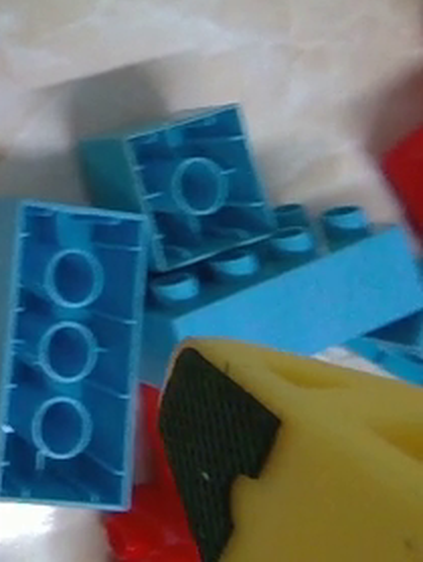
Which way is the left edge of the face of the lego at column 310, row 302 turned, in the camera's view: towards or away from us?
towards
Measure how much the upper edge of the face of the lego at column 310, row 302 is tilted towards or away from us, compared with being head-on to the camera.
towards by 8 degrees
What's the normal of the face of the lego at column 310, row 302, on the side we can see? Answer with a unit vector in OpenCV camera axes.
(0.63, 0.09, -0.77)
